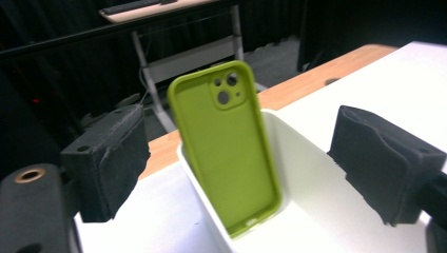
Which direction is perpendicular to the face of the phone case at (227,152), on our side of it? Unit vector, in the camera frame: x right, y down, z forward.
[0.37, 0.12, -0.92]
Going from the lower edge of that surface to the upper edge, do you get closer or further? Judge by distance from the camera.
closer
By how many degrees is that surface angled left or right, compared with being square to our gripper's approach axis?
right by 22 deg
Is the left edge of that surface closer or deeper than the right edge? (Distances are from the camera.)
closer
